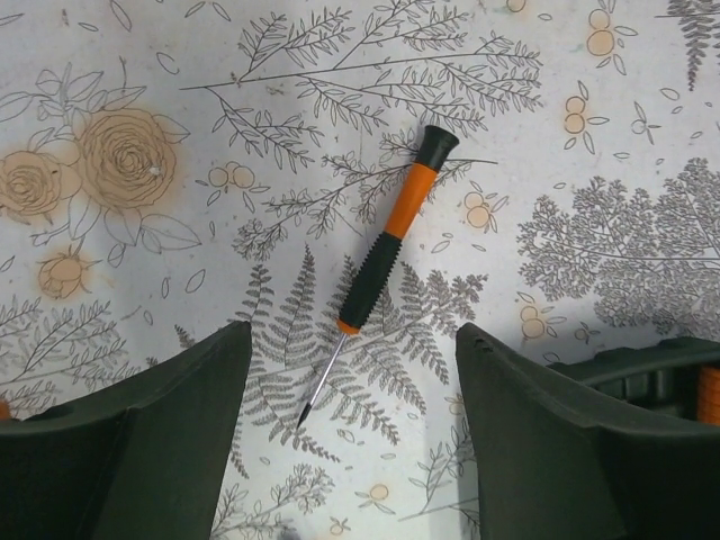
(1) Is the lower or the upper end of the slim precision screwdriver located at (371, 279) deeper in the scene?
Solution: The lower end.
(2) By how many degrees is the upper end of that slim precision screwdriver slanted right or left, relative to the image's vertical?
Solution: Right by 26 degrees.
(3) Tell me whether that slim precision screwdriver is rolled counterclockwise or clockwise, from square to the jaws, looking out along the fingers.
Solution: Clockwise.
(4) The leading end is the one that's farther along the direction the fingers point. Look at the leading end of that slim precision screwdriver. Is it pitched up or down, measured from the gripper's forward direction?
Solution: Up.
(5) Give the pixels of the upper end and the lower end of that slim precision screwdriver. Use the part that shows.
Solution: (444, 129) and (299, 428)
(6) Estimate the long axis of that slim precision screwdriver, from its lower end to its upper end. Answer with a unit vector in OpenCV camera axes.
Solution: x=0.43, y=-0.89, z=-0.14
